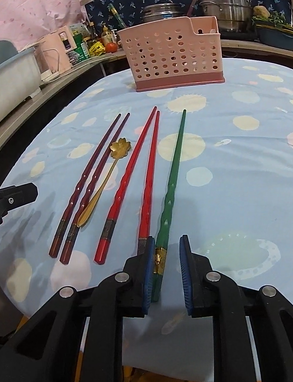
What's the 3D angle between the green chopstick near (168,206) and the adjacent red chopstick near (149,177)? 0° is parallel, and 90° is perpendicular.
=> 7 degrees.
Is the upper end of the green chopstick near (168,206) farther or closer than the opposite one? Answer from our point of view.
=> Farther.
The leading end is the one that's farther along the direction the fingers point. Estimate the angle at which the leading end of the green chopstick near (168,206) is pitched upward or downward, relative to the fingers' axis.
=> Upward by 40 degrees.
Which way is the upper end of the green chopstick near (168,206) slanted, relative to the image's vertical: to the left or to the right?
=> To the right.
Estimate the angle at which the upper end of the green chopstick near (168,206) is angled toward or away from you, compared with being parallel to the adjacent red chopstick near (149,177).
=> Toward me by 1 degree.
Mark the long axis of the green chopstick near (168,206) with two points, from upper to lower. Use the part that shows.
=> (184,109) and (152,302)
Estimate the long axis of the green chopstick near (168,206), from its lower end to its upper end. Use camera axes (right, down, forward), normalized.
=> (0.21, -0.79, 0.58)
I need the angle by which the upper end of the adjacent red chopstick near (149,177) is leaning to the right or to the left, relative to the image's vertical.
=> To the right by 7 degrees.
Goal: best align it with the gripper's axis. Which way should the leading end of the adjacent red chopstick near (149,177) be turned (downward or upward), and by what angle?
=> Turn it downward by 39 degrees.
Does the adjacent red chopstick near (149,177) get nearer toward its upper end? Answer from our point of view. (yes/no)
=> No.
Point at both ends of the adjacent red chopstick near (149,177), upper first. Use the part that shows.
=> (158,110) and (142,244)
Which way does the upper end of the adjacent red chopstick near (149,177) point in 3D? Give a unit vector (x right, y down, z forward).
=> (0.09, -0.79, 0.61)
